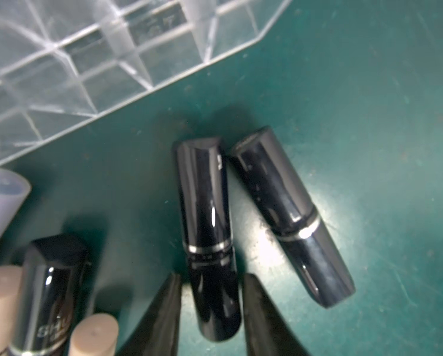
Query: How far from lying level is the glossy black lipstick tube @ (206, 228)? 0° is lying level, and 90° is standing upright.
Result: 2°.
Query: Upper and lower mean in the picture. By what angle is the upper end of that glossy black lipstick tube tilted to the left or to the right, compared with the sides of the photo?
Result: 7° to the left.
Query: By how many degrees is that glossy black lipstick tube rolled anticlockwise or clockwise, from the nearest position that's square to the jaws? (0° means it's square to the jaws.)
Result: 7° anticlockwise.
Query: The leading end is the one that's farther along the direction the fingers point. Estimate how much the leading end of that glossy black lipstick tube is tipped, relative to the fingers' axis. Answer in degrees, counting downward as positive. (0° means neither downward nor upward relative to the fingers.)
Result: -73
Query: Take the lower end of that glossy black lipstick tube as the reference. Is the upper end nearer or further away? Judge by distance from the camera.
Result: Nearer.
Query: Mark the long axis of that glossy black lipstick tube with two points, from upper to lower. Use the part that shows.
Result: (195, 138) and (221, 341)
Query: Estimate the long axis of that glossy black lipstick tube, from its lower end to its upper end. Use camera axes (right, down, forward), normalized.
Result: [-0.11, -0.97, -0.20]
